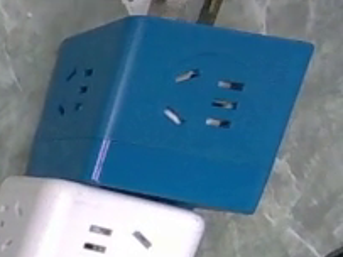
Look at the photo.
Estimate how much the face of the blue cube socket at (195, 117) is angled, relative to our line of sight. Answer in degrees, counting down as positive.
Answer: -1
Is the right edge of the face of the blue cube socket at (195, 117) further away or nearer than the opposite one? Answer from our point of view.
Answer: further away
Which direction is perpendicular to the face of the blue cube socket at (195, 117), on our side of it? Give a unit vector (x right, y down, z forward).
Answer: x=0.47, y=-0.01, z=-0.88
